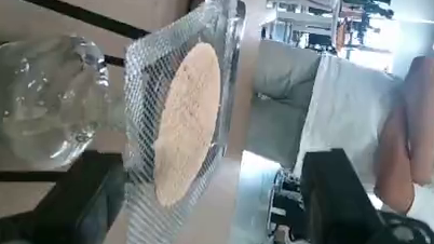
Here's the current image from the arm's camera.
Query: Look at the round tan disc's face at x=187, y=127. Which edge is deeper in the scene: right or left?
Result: right
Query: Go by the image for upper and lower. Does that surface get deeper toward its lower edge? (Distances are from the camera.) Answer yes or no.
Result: yes
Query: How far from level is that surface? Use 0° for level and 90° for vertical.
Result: 1 degree
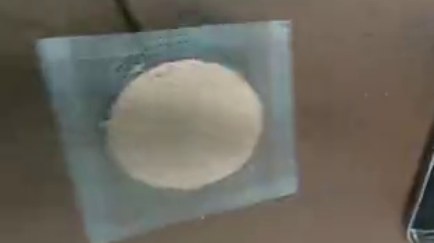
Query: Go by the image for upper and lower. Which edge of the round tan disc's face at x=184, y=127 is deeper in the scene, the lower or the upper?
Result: lower
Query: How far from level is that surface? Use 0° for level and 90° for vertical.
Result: 1 degree
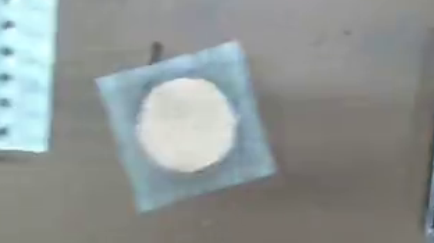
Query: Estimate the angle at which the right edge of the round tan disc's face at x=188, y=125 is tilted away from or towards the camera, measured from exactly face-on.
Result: 4 degrees towards
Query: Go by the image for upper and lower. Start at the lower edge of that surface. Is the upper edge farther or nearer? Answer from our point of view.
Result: nearer
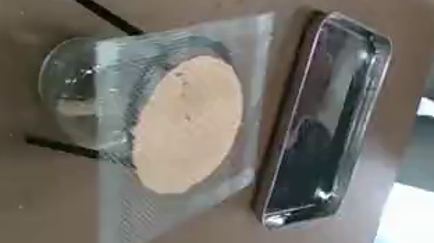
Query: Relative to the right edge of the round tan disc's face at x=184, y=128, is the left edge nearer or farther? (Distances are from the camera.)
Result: nearer
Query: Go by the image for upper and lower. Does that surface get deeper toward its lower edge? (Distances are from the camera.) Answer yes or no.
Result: yes
